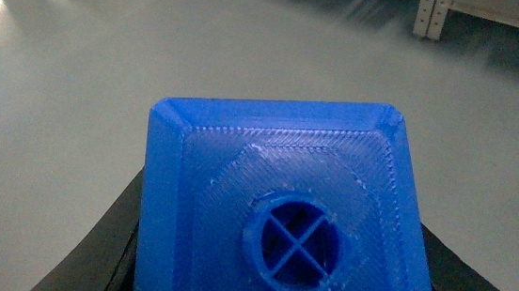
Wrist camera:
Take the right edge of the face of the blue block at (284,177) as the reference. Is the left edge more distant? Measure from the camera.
No
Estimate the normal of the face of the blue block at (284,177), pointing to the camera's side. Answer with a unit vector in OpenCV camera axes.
[0.13, -0.05, -0.99]
